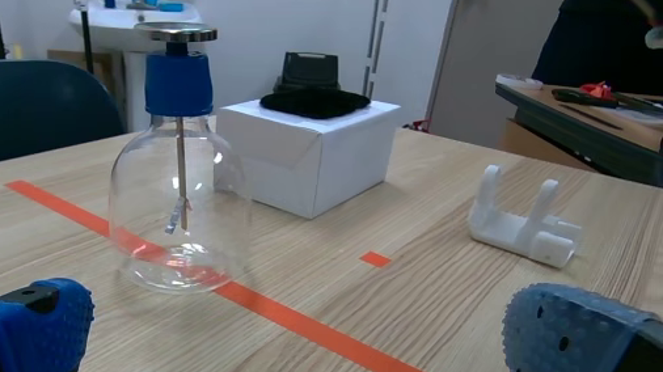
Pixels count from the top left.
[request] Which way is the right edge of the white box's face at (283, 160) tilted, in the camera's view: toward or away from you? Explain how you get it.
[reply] Normal (right, down, forward): x=-0.50, y=0.26, z=-0.83
Result: Toward
